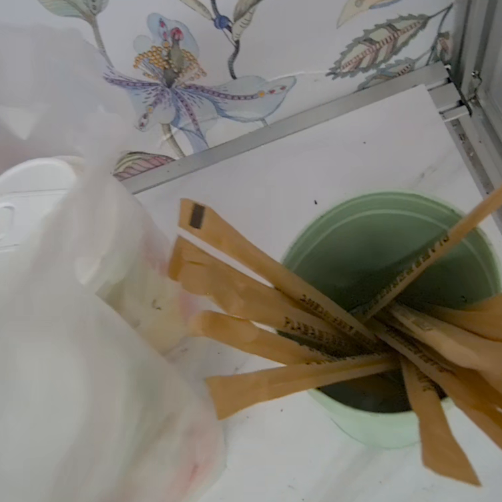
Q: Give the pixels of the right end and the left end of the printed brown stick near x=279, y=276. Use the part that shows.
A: x=378, y=345 and x=178, y=205
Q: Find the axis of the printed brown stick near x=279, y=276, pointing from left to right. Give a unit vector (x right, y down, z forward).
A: x=0.68, y=0.45, z=0.57
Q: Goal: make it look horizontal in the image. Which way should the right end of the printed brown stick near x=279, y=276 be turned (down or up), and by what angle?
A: turn it 35° up
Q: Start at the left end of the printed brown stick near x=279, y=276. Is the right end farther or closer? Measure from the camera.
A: farther
